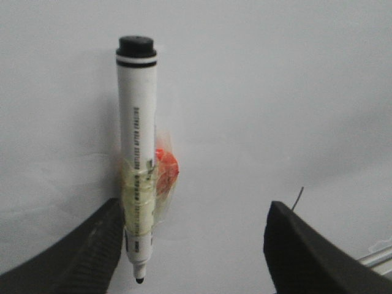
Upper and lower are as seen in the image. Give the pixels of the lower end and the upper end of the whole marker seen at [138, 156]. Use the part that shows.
[141, 283] and [134, 36]
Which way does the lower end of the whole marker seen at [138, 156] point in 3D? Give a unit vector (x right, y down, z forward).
[-0.06, 0.87, 0.49]
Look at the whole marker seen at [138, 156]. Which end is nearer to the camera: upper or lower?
Upper.
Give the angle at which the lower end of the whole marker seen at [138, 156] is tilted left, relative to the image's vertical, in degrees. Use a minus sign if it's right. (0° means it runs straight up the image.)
-2
